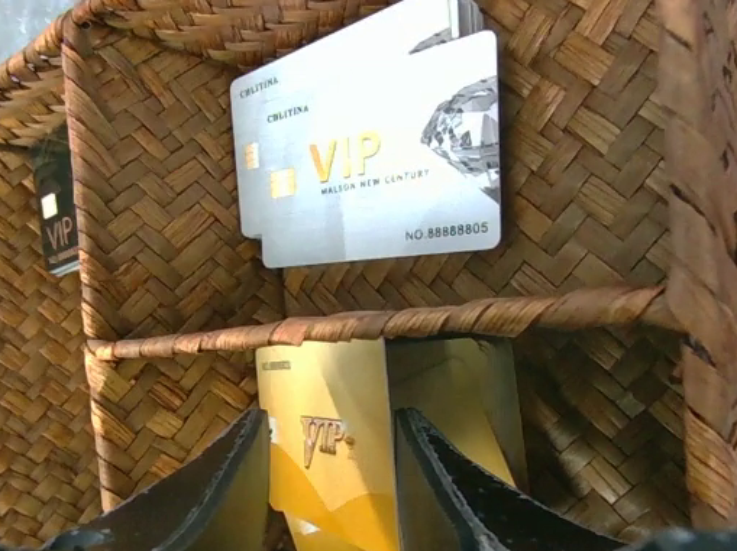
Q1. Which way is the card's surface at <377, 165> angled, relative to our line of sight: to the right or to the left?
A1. to the left

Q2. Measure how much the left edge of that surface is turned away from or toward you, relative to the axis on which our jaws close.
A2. 39 deg away from me

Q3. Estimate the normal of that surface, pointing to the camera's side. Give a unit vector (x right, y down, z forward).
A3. [-0.59, 0.00, -0.81]

